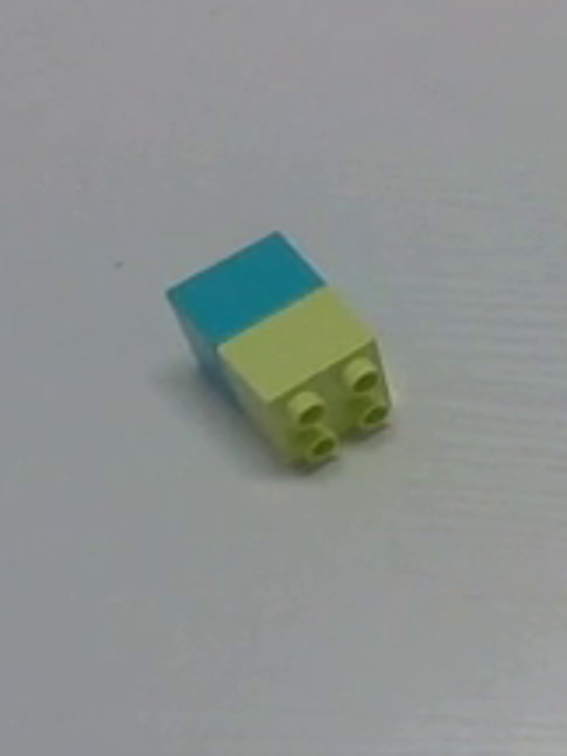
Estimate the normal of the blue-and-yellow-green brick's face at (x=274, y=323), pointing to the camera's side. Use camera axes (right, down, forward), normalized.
[-0.18, -0.51, -0.84]

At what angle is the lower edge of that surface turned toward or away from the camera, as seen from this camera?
33° toward

